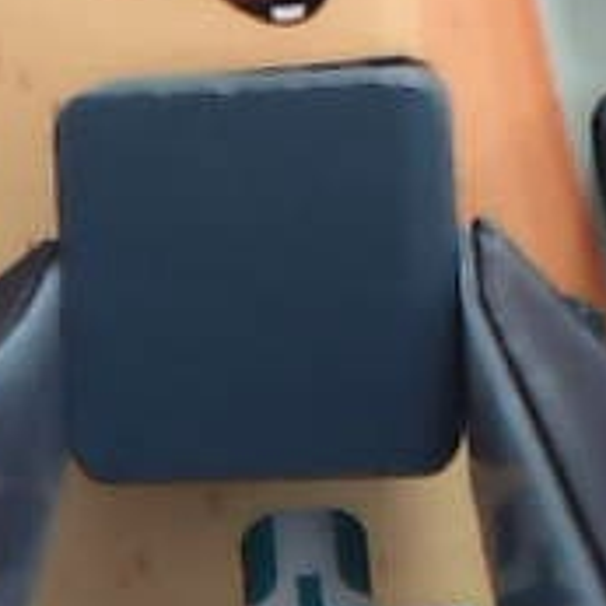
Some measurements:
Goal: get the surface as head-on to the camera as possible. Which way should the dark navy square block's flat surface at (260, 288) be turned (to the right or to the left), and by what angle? Turn it 7° right
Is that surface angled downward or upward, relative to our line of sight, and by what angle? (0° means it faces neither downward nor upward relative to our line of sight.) 13° down
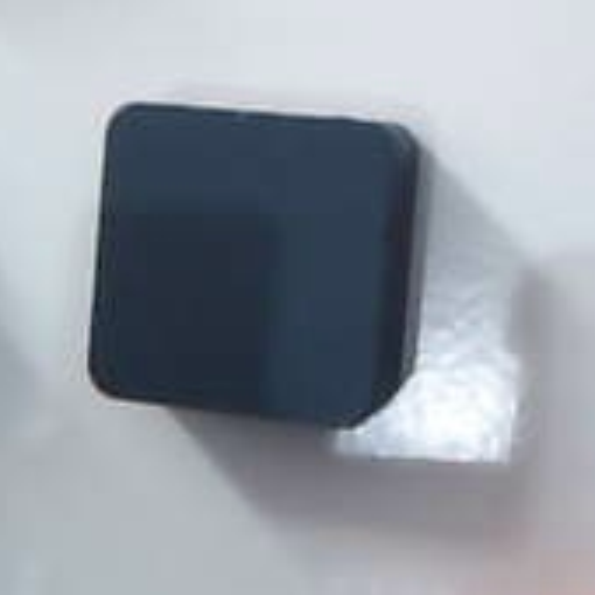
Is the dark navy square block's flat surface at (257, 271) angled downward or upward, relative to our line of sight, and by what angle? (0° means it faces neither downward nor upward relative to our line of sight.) 4° down
